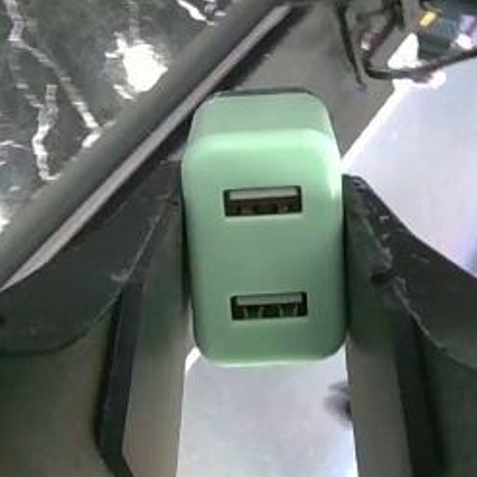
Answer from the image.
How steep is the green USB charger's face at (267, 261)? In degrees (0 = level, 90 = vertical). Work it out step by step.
Normal (right, down, forward): [-0.02, 0.34, -0.94]
Up: [0.74, 0.39, -0.55]
Result: 51°
